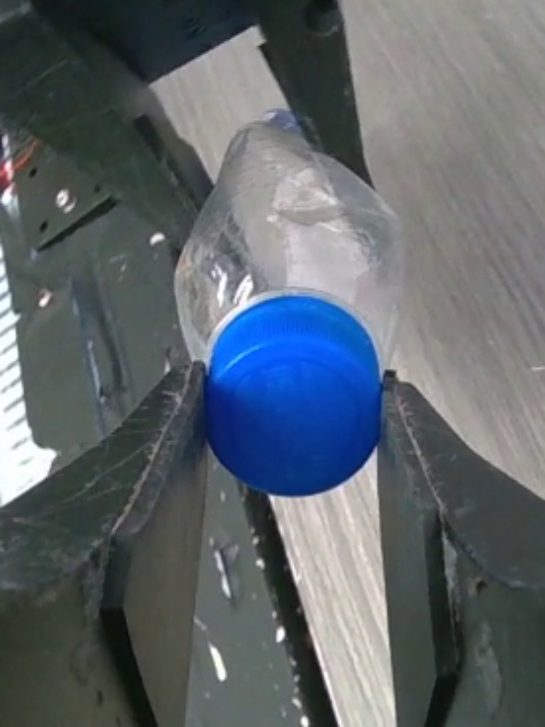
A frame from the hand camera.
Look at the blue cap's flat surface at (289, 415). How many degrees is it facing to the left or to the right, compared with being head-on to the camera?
0°
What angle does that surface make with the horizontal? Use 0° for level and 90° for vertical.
43°
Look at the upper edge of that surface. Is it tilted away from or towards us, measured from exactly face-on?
towards
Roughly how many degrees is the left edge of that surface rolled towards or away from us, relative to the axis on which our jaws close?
towards by 1°
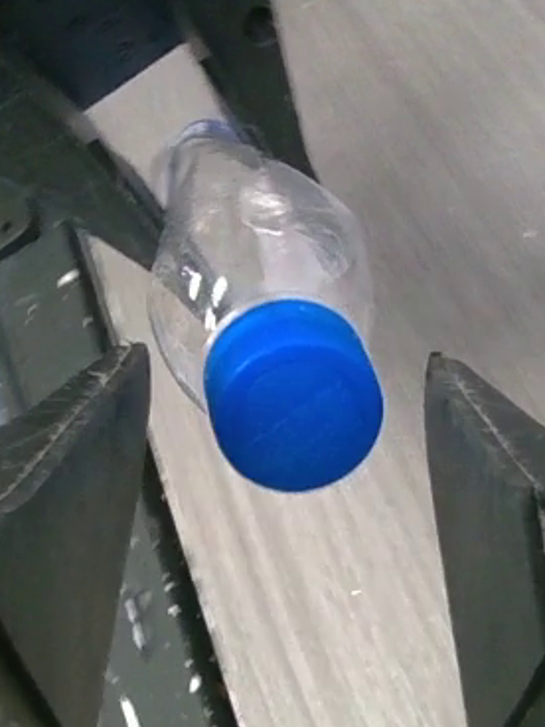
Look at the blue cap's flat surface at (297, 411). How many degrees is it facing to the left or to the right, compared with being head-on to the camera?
right by 9°
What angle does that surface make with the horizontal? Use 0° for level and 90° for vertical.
48°
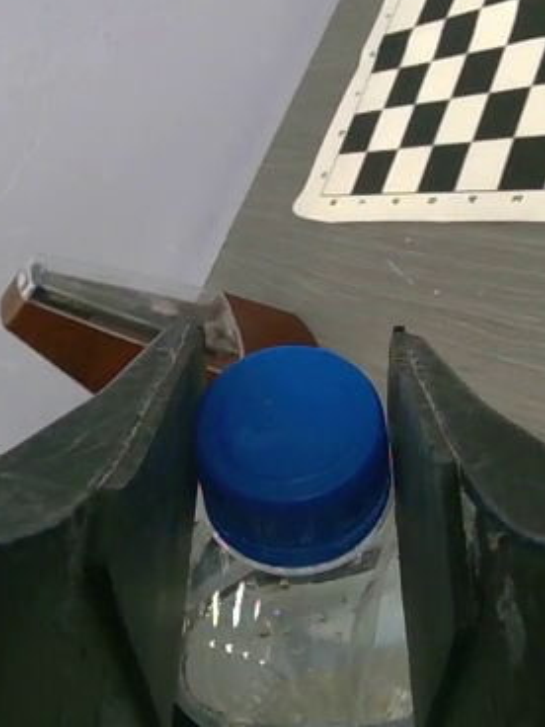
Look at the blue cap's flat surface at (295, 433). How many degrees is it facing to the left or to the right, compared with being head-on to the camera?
left by 2°
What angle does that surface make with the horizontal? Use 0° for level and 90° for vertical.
46°
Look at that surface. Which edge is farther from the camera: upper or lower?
upper
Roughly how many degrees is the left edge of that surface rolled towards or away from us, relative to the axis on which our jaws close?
away by 1°
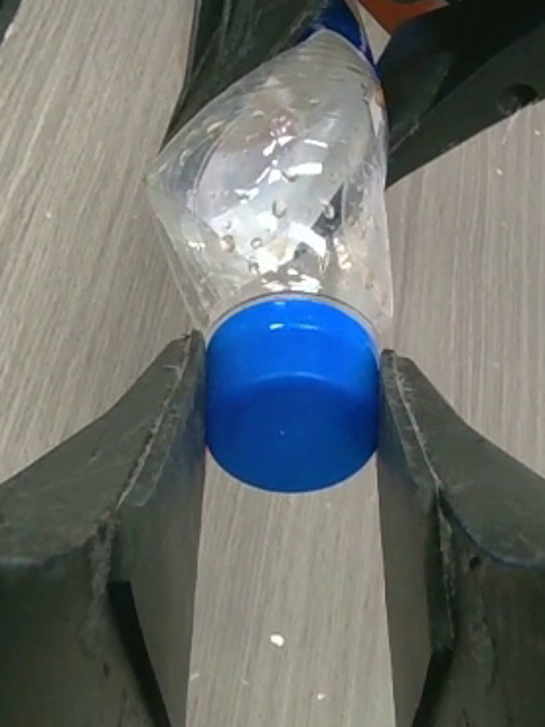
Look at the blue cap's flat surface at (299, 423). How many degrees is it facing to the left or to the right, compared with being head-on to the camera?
right by 3°
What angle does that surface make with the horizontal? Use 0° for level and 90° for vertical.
56°
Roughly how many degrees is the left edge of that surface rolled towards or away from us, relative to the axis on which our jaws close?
towards by 3°
